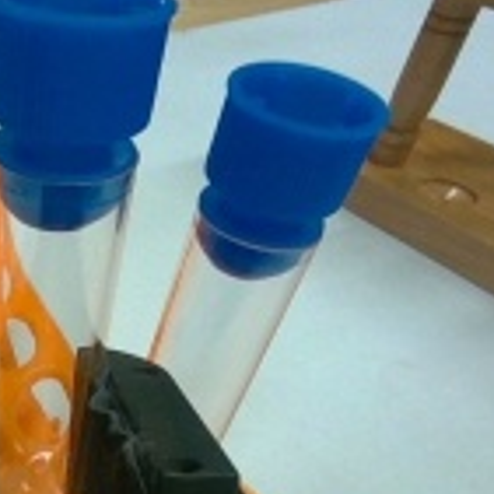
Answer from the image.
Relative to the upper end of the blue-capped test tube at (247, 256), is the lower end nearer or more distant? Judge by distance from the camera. More distant
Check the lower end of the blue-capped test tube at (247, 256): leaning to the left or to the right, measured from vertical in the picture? To the left
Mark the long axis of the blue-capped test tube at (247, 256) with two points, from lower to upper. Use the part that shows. (182, 422) and (320, 69)
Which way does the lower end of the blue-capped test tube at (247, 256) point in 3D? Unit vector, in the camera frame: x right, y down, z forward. x=-0.27, y=0.78, z=0.57
